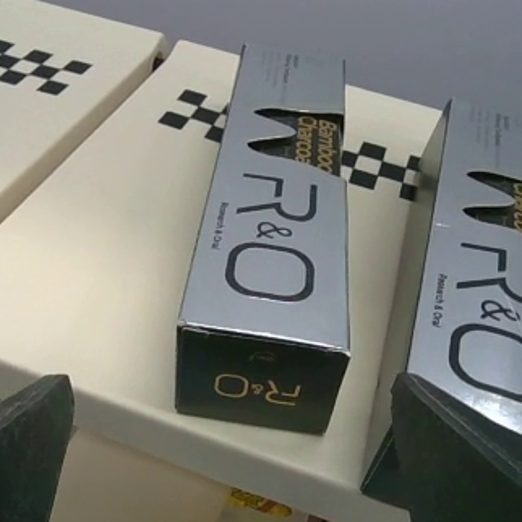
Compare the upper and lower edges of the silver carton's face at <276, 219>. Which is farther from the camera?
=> Upper
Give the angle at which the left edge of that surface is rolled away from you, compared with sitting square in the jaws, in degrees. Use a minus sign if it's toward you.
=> -8
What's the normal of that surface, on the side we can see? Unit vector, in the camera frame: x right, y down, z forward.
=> (0.16, -0.74, -0.65)
